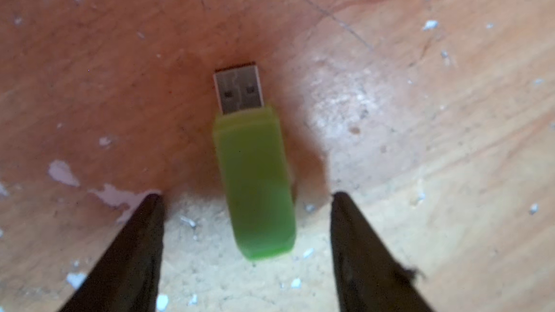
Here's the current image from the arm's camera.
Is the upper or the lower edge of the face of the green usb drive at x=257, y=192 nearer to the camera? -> The upper edge.
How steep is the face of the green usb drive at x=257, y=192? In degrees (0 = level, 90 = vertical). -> 6 degrees.
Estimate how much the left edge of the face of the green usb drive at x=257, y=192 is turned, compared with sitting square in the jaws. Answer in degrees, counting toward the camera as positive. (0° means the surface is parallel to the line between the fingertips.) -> 1
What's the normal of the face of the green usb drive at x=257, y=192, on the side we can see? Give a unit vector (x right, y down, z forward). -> x=0.11, y=0.45, z=-0.89
